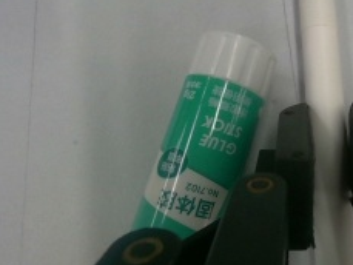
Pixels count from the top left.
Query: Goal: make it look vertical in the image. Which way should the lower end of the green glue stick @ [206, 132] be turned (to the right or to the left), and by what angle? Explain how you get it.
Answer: Ends: lower [169, 237]; upper [240, 35]
Result: Turn it right by 19 deg.
